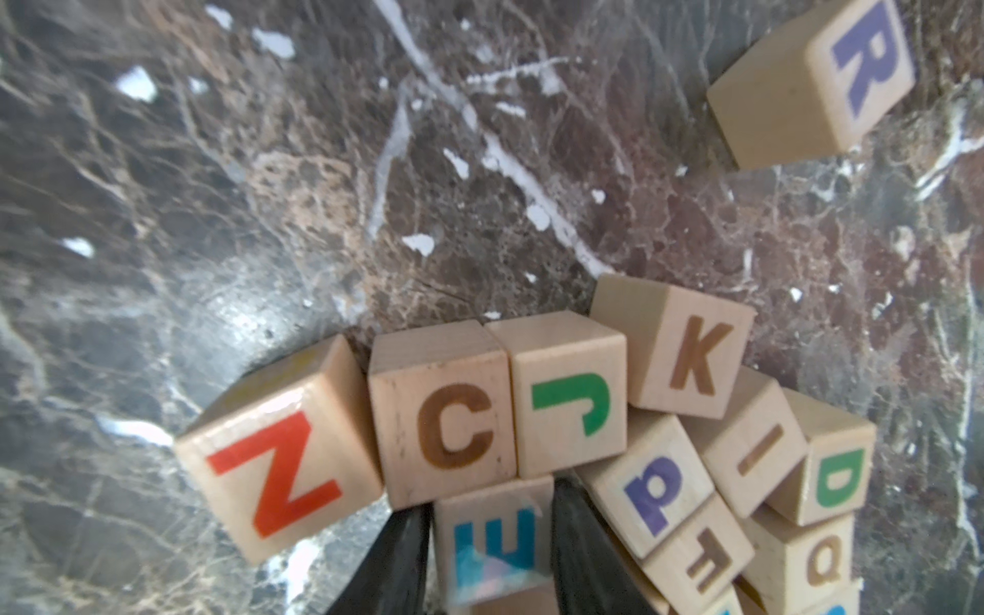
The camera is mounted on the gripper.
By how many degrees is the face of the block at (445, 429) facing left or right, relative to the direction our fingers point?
15 degrees right
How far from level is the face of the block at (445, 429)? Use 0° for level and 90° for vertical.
2 degrees
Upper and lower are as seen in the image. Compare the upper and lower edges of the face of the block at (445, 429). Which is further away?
lower
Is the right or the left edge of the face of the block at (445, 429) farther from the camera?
right
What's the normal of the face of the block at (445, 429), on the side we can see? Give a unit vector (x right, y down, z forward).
[0.26, 0.16, -0.95]
